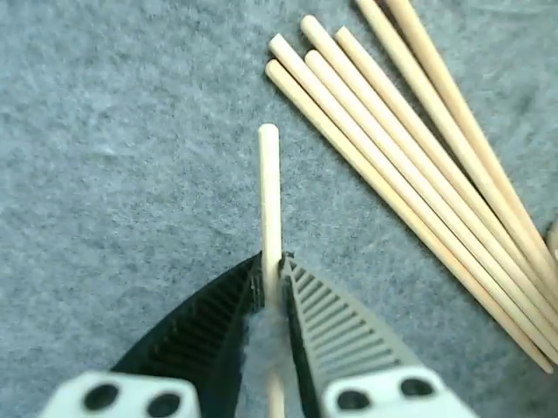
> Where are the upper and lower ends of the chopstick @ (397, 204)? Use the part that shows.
(268, 63) and (551, 372)
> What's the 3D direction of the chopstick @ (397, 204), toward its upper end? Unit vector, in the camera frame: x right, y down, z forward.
(-0.70, -0.67, -0.27)
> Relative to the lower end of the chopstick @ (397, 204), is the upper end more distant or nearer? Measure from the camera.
Nearer
